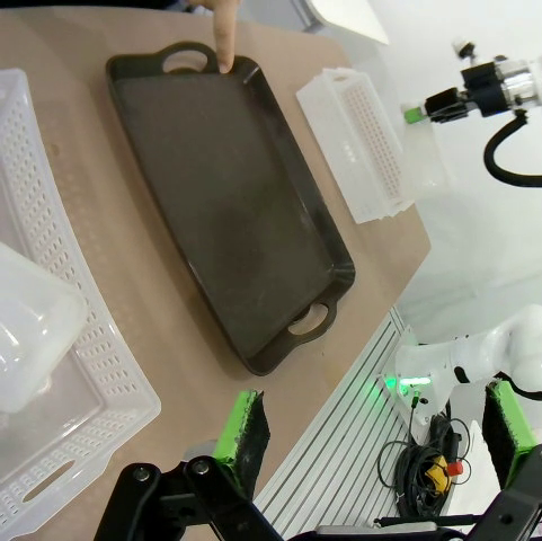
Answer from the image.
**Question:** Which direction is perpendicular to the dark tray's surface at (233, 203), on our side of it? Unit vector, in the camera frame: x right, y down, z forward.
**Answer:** (0.71, -0.27, -0.65)

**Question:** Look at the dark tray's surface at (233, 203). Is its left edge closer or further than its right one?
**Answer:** Closer.

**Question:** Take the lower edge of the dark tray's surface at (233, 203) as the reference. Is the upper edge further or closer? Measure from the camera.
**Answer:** Further.

